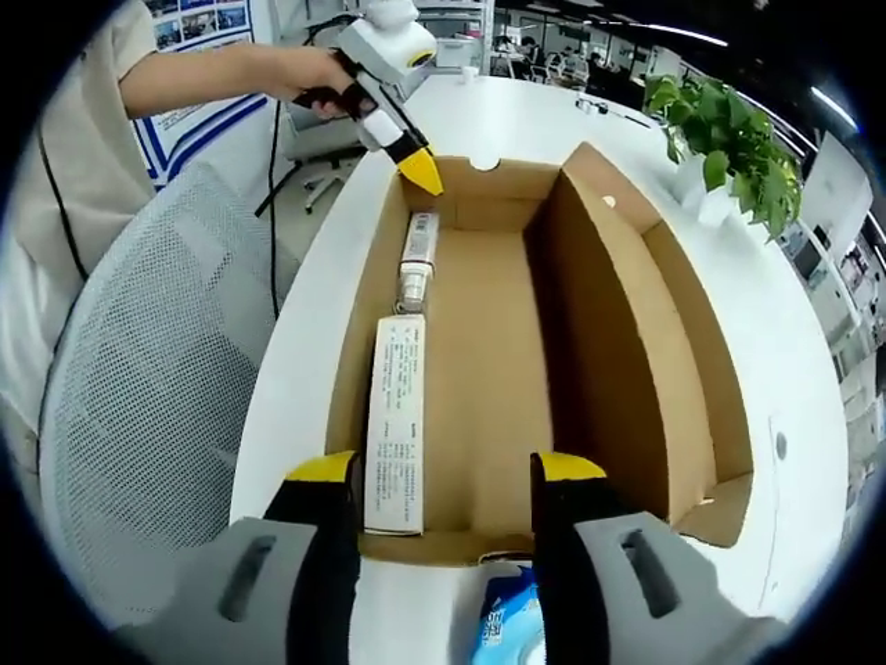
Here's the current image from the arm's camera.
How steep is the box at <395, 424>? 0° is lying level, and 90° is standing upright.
1 degree

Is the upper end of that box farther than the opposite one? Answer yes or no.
yes

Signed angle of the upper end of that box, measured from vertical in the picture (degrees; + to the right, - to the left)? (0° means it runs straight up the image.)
3

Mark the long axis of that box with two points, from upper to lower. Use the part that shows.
<403, 313> and <391, 534>

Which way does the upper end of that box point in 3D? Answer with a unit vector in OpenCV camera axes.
(0.00, -0.86, 0.52)

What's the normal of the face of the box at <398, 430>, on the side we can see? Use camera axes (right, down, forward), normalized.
(0.01, -0.52, -0.86)

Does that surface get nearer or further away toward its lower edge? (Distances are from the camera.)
nearer

